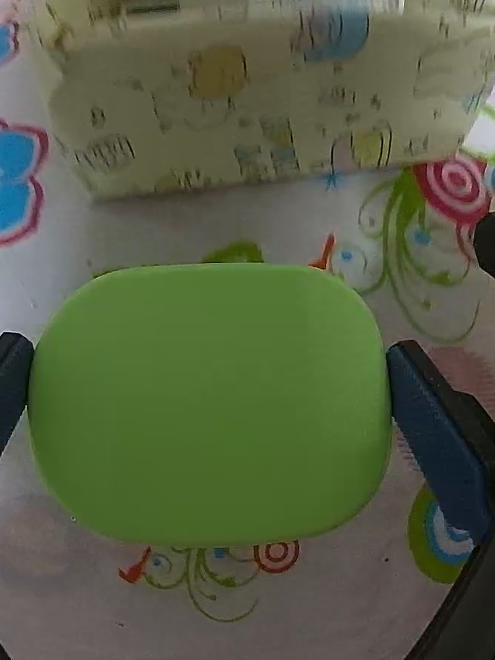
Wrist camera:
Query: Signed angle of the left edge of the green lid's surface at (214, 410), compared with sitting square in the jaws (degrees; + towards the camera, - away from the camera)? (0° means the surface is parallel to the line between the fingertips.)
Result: -1
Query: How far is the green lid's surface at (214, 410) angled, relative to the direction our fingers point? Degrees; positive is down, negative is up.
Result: -40
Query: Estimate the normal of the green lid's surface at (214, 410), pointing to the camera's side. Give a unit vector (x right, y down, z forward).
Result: [0.08, -0.17, -0.98]
